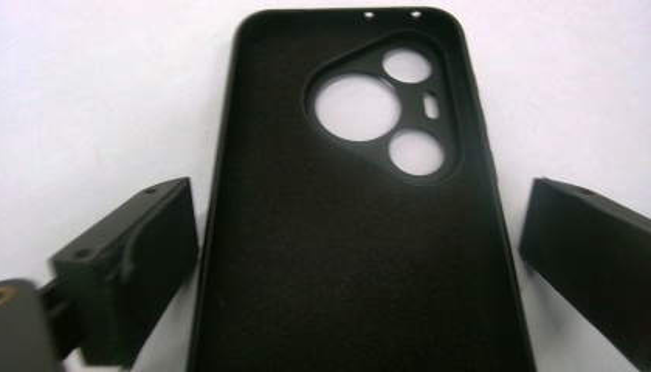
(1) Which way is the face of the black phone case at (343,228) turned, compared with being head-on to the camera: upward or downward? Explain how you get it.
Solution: Normal (right, down, forward): [0.00, -0.39, -0.92]
Result: up
